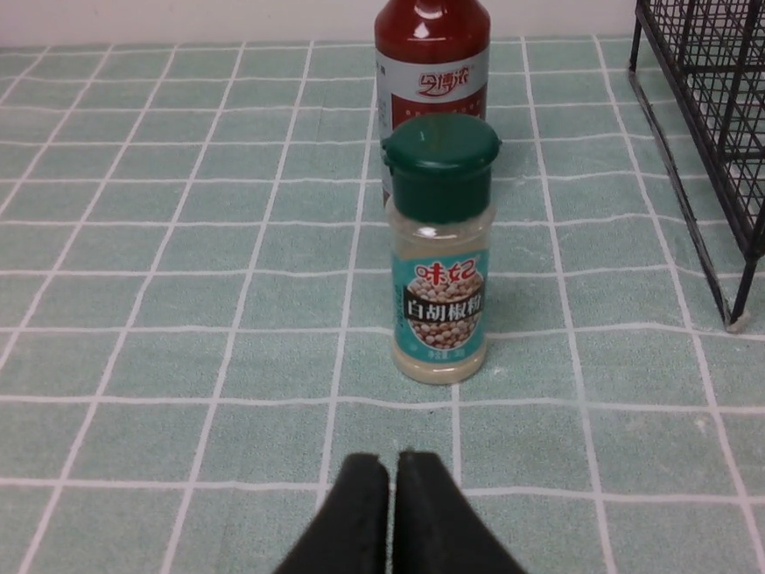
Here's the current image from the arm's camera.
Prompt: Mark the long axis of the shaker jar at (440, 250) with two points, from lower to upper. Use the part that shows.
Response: (437, 383) and (444, 113)

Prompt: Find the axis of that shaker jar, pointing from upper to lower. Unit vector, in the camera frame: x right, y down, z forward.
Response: (0.03, 0.78, 0.62)

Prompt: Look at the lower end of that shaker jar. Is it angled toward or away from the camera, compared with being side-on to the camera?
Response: away

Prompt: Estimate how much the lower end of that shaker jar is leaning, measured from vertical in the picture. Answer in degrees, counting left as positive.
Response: 1

